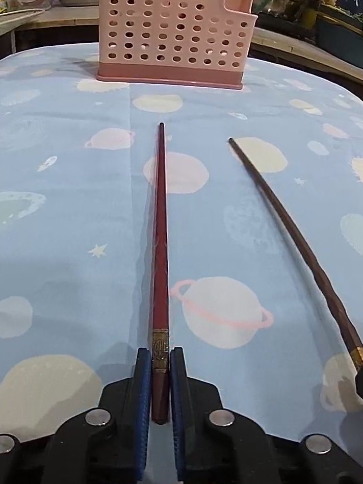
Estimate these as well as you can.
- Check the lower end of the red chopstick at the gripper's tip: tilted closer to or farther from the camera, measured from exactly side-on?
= closer to the camera
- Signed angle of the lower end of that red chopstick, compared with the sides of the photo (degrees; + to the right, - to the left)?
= 0
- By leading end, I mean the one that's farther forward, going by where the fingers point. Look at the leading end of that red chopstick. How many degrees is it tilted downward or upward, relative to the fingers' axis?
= upward by 38 deg
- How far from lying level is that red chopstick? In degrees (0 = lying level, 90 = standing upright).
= 2 deg
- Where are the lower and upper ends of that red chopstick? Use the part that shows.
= (160,424) and (160,123)
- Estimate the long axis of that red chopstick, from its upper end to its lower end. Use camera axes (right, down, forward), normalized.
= x=0.04, y=0.73, z=-0.68
